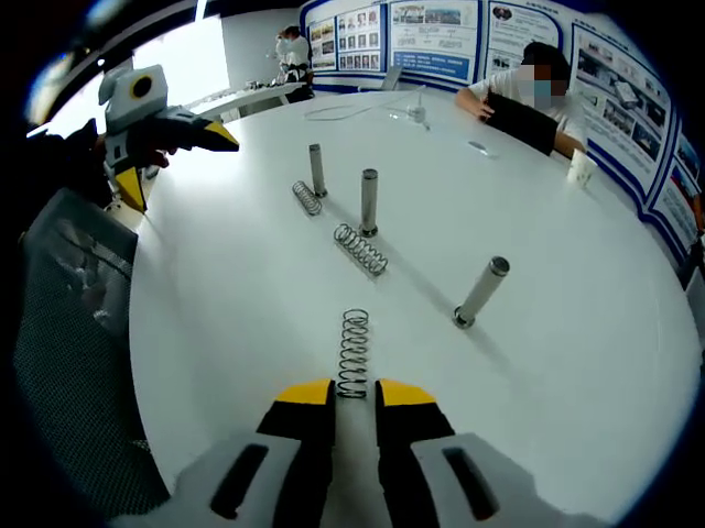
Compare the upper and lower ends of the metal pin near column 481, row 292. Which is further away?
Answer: Lower
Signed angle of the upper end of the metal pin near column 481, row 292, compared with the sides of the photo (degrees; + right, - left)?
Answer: 35
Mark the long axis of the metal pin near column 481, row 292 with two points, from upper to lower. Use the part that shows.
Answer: column 504, row 258 and column 457, row 325
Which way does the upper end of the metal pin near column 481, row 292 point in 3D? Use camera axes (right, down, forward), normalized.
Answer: x=-0.03, y=-0.65, z=-0.76
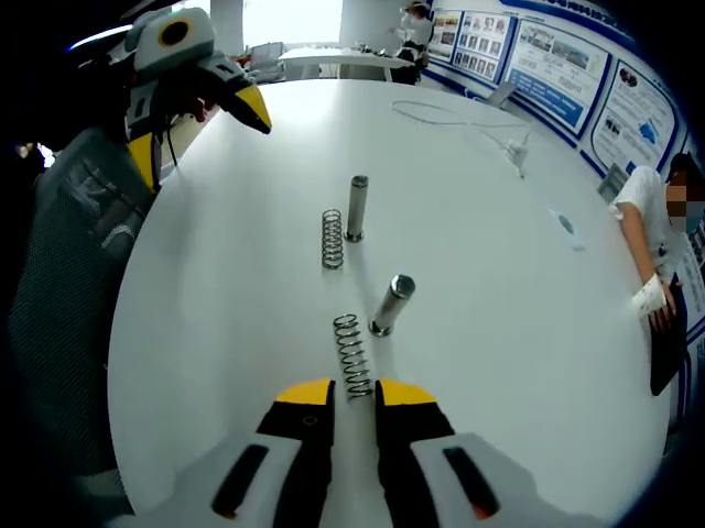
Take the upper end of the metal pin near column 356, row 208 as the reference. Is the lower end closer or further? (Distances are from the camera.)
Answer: Further
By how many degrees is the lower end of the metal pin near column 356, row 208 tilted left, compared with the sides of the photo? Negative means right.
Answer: 6
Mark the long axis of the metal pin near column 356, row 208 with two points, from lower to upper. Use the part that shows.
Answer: column 353, row 241 and column 360, row 175
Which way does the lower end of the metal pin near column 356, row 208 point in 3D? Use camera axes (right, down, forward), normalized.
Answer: x=-0.06, y=0.53, z=0.84
